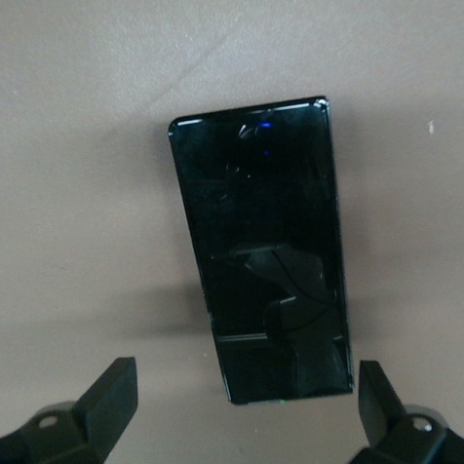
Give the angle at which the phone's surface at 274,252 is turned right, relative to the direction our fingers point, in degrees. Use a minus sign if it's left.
0
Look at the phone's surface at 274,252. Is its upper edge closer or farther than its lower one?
Closer
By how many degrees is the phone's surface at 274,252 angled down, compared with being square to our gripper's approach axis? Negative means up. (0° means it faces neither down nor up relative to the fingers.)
12
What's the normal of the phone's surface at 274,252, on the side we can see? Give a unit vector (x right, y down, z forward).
x=-0.09, y=0.33, z=-0.94
